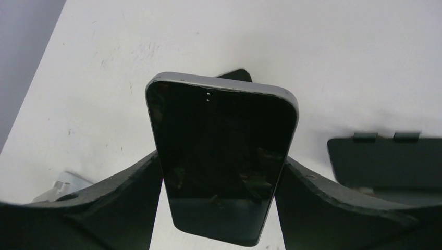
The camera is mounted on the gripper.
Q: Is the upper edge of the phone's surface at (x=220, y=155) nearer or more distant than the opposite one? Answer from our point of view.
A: nearer
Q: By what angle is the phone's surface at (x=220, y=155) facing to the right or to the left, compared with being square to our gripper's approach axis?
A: 9 deg left
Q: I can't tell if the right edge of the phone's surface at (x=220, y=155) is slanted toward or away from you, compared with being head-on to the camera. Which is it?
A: toward
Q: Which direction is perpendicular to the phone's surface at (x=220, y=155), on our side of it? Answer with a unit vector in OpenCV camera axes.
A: [-0.16, 0.62, -0.77]
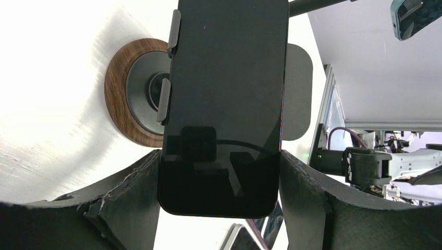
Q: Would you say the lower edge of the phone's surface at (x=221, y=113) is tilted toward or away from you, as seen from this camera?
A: toward
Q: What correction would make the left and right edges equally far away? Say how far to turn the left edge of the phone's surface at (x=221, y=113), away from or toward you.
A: turn it 1 deg toward me
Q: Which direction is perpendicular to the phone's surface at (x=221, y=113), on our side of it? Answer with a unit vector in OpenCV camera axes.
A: [-0.01, -0.10, -0.99]
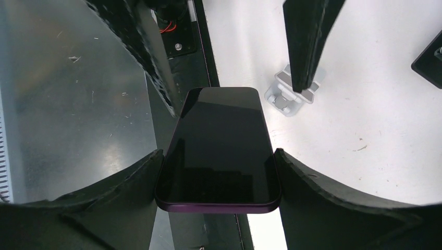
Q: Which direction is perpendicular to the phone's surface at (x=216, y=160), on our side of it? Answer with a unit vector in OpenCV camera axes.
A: [-0.02, -0.83, -0.55]
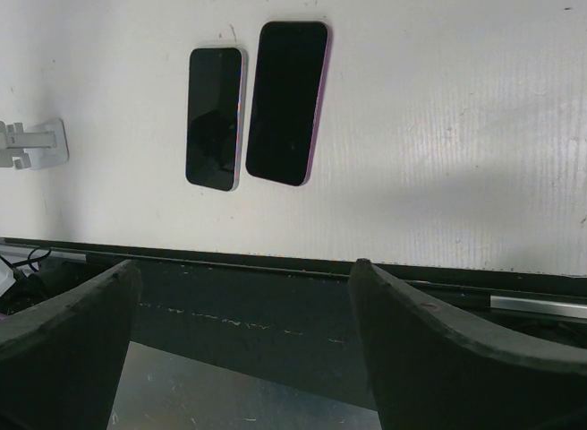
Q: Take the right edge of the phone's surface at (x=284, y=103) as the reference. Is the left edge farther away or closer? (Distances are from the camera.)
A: farther away
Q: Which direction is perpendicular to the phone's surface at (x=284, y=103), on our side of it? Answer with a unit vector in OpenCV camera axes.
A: [-0.46, 0.17, -0.87]
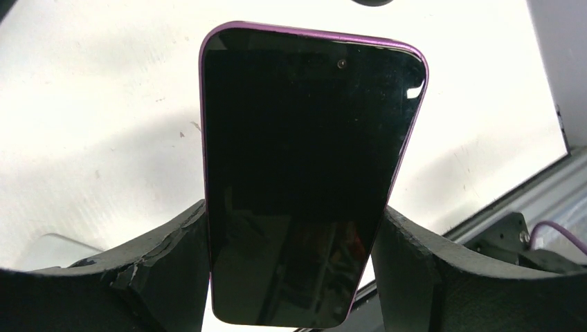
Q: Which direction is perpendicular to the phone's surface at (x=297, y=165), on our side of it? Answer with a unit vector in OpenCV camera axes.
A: [0.00, 0.48, -0.88]
